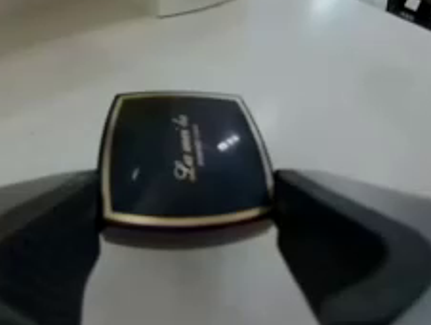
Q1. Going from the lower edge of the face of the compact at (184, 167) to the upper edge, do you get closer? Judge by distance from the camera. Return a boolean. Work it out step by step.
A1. Normal (right, down, forward): (0.10, -0.49, -0.86)
Result: false

